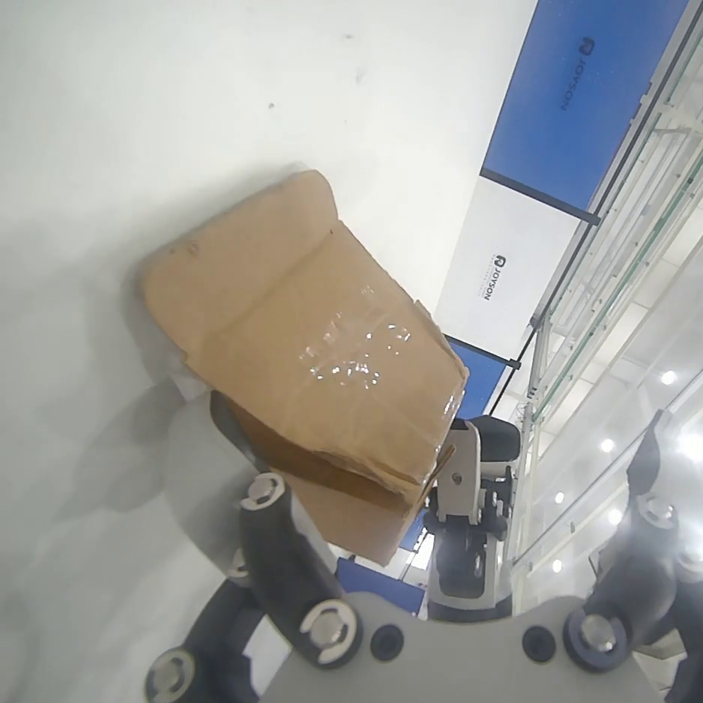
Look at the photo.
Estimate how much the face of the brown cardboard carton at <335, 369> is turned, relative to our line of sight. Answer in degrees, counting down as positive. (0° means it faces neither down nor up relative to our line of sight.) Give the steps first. Normal (right, down, forward): x=0.47, y=-0.33, z=-0.82
Result: -19
